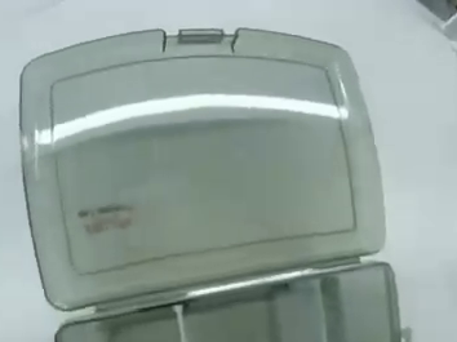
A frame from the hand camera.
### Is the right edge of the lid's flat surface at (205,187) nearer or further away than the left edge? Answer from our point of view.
Further away.

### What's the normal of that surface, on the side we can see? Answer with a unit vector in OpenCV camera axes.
[0.25, -0.19, -0.95]

